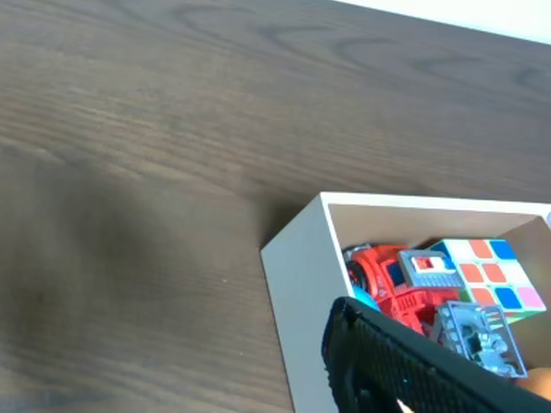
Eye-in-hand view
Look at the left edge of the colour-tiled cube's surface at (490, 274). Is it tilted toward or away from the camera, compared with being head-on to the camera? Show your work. Normal (right, down, forward): [0.38, -0.49, -0.78]
Result: Toward.
